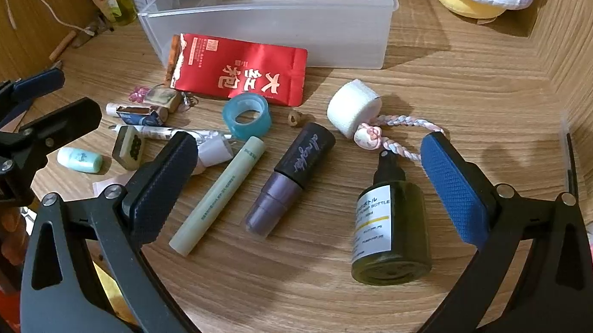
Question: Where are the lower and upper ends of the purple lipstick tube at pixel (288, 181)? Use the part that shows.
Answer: (252, 233) and (323, 126)

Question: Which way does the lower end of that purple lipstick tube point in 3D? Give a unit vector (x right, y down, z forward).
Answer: x=-0.53, y=0.84, z=-0.14

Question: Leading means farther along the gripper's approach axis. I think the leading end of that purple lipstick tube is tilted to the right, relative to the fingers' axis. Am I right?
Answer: yes

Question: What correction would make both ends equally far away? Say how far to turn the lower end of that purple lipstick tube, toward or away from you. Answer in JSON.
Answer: {"turn": "away", "degrees": 5}

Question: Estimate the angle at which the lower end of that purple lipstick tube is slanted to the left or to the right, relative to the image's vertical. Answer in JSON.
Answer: {"direction": "left", "degrees": 33}

